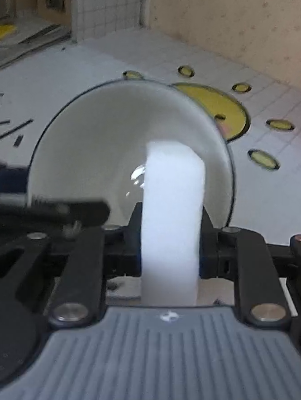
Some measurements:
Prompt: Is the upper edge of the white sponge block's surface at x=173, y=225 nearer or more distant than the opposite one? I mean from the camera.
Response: Nearer.

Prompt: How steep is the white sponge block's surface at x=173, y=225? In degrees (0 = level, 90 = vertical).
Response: 48 deg.

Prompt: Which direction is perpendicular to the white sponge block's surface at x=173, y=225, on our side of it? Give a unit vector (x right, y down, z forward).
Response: x=-0.03, y=0.09, z=-1.00

